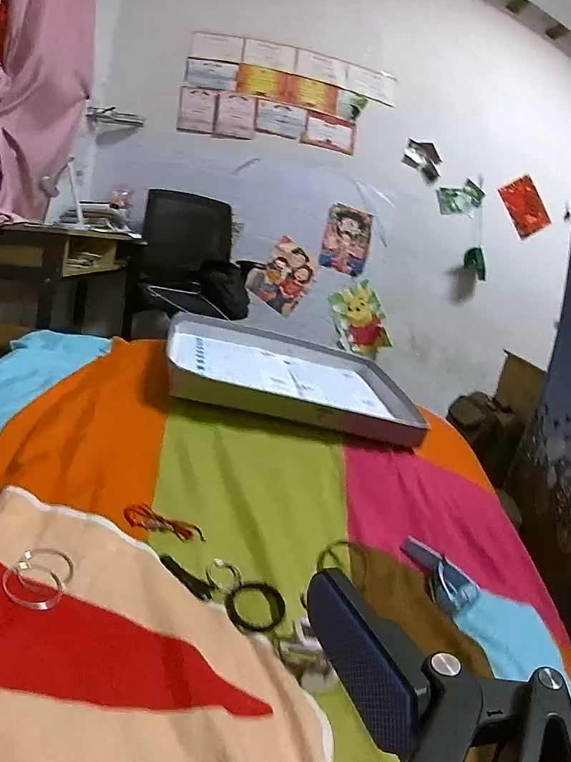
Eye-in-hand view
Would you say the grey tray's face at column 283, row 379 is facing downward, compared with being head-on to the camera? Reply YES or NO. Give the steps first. Normal (right, down, forward): (0.29, -0.90, -0.31)
Result: NO
